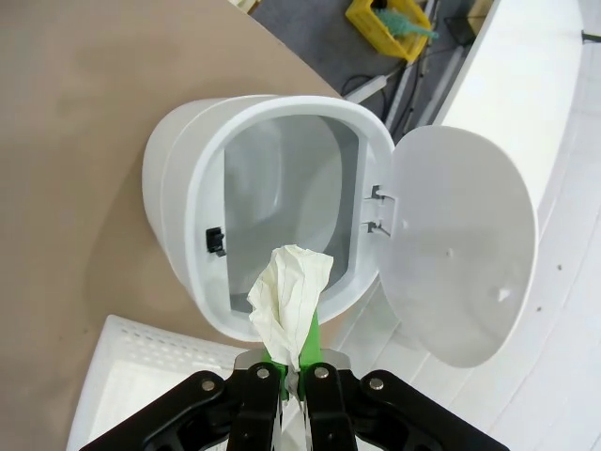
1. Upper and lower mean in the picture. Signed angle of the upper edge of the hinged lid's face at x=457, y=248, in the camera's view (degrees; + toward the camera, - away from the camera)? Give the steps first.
Normal (right, down, forward): x=-0.95, y=0.01, z=-0.30
Result: 3
